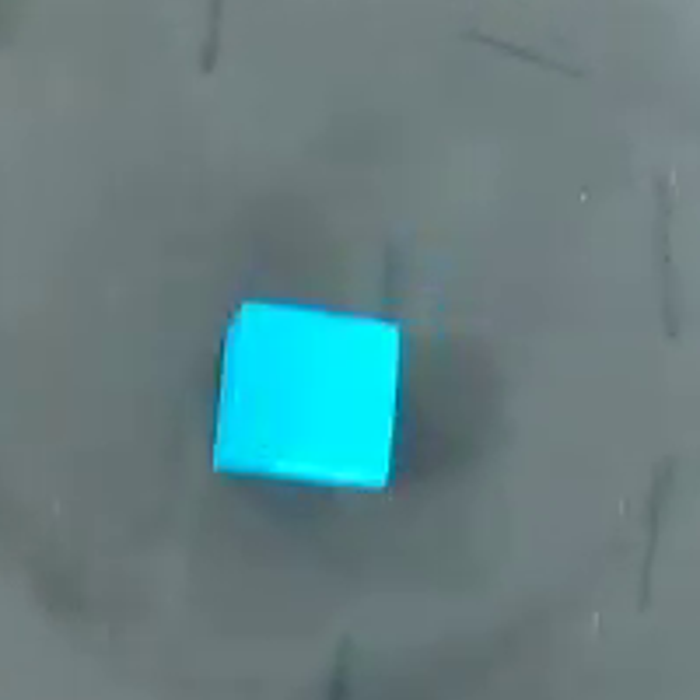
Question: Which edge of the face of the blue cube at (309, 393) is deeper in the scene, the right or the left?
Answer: The right edge

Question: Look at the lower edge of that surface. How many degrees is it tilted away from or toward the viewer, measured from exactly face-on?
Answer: Toward the viewer by 6 degrees

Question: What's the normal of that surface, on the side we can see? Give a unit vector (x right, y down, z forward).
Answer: x=0.26, y=-0.15, z=-0.95

